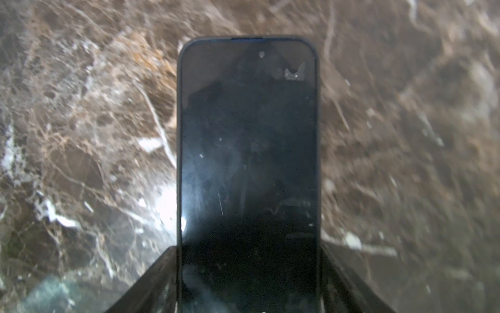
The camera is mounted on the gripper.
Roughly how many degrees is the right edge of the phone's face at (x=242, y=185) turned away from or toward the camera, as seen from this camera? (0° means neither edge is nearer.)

3 deg toward.

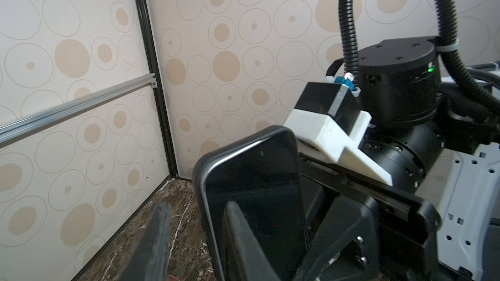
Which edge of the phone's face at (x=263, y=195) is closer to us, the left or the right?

Left.

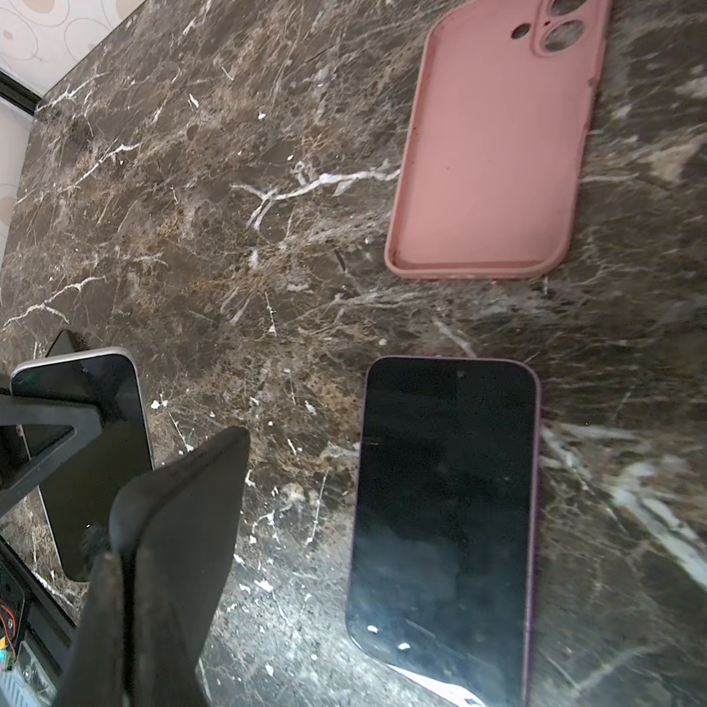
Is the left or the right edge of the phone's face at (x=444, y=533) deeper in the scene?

Left.

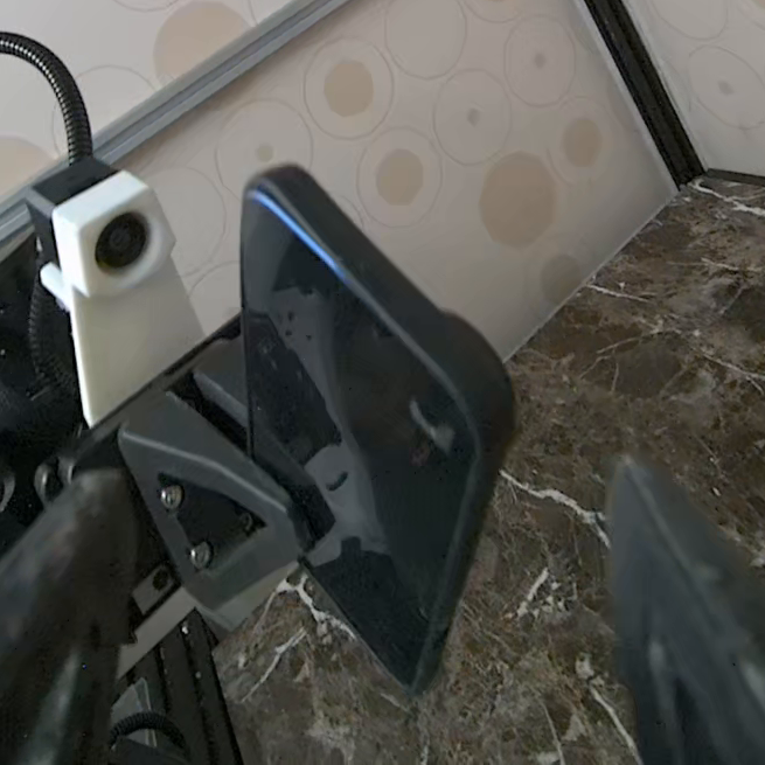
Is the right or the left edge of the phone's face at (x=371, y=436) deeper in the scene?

Left.

